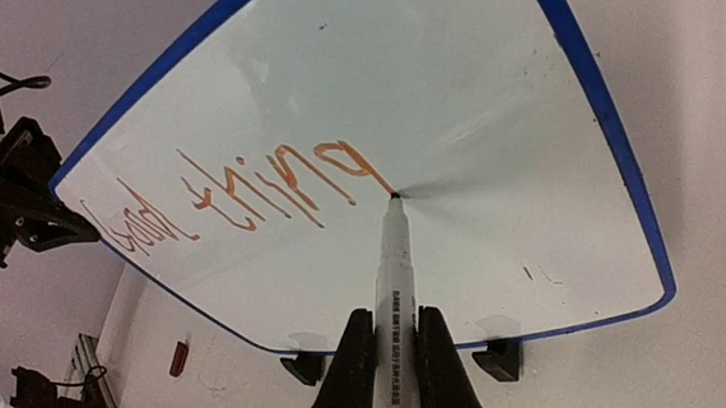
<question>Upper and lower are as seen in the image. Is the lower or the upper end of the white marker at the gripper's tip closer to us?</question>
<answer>the lower end</answer>
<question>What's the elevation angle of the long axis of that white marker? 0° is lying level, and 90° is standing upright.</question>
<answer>31 degrees</answer>
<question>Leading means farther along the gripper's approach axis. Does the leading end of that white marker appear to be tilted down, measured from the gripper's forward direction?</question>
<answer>yep</answer>
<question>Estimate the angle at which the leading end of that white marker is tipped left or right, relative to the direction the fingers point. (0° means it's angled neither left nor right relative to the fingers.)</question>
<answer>0 degrees</answer>
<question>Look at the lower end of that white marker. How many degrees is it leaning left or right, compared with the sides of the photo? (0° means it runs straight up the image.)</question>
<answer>0 degrees</answer>
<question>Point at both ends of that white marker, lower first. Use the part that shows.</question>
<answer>397,407 and 395,195</answer>
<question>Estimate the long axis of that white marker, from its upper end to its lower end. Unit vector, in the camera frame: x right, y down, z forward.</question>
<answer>[-0.07, 0.42, -0.90]</answer>
